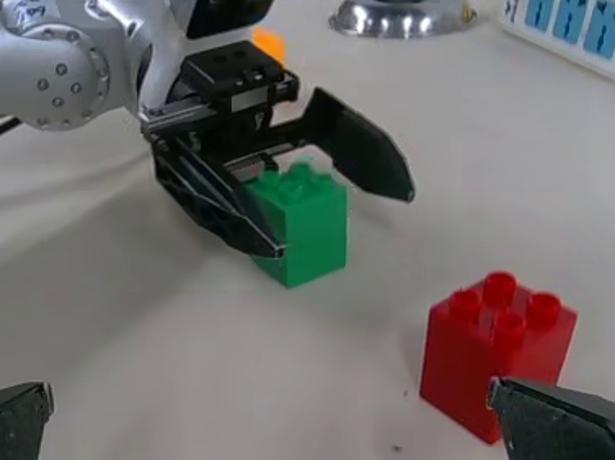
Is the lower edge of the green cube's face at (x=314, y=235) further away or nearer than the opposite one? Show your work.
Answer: Normal (right, down, forward): [0.57, 0.39, -0.72]
Result: further away
